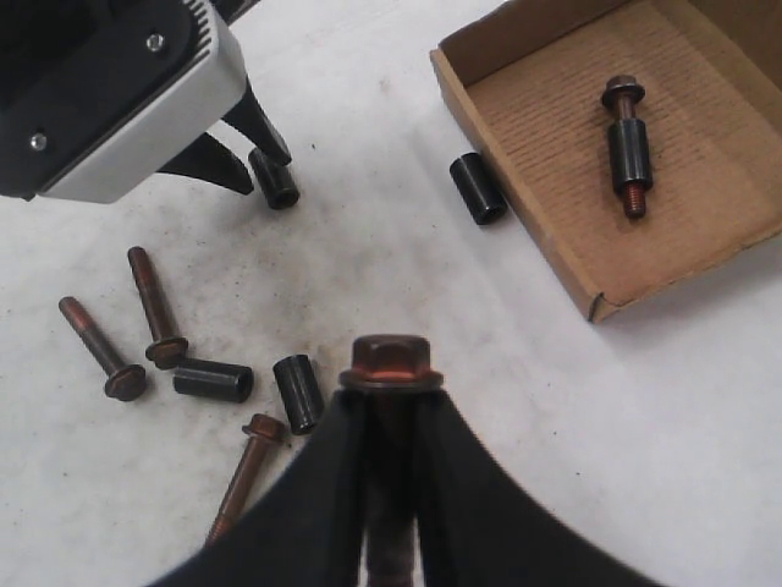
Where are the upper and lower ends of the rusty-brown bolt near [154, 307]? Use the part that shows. [135, 247] and [173, 367]
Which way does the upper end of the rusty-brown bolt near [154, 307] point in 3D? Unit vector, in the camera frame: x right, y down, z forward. (-0.44, -0.77, 0.46)
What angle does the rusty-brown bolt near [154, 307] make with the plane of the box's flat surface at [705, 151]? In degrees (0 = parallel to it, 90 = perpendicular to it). 6°
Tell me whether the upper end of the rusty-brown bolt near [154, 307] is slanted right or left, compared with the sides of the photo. left
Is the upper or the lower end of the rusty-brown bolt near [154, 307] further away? the upper end
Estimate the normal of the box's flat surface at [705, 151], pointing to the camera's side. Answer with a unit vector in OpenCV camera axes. (-0.19, -0.31, -0.93)
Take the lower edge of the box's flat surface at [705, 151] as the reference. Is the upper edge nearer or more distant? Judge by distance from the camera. more distant
